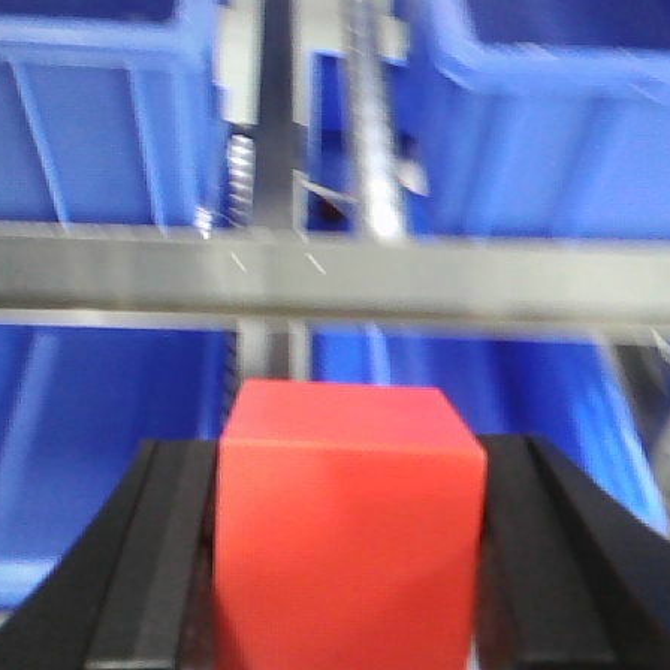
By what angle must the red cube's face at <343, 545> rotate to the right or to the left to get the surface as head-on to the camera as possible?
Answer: turn it to the left by 4°
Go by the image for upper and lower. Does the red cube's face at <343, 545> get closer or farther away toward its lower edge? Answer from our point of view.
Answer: farther away
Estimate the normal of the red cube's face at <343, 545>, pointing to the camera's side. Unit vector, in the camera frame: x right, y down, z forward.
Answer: [0.05, 0.32, -0.95]
